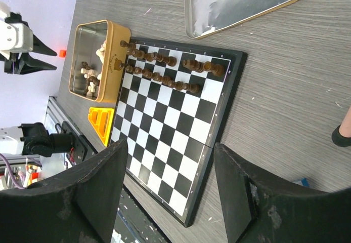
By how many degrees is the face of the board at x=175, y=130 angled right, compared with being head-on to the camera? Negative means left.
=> -43
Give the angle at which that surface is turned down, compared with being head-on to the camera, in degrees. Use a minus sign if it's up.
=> 0
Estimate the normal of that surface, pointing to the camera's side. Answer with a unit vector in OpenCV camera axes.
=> [-0.68, -0.03, -0.73]
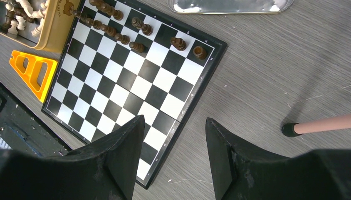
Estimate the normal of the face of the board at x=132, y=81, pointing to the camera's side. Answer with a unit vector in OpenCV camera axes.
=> [-0.29, 0.07, -0.96]
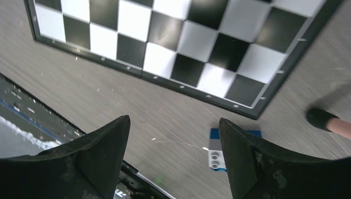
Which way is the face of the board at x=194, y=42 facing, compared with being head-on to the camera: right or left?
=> Left.
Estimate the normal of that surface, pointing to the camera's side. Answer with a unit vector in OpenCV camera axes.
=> [-0.23, 0.55, -0.80]
